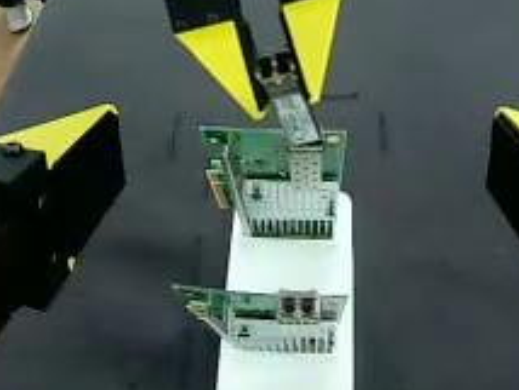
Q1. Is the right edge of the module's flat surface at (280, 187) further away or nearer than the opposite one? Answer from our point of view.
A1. nearer

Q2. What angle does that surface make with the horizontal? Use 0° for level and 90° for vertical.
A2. 88 degrees

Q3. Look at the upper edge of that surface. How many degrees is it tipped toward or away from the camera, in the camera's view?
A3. 64 degrees toward

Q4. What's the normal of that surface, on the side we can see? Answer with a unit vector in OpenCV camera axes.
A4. x=-0.10, y=0.90, z=-0.42

